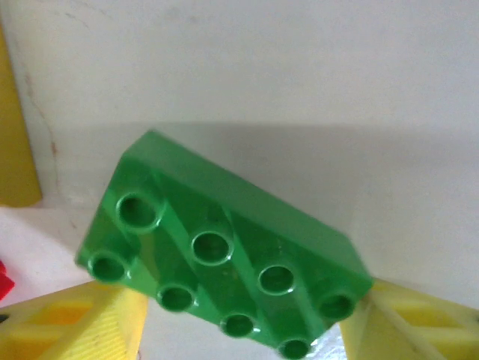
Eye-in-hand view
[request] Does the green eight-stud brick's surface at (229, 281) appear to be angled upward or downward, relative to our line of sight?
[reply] down
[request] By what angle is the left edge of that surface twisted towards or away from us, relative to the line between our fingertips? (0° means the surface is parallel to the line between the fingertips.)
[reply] 2 degrees towards
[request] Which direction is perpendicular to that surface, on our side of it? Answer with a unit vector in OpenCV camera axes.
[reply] (0.02, 0.39, -0.92)
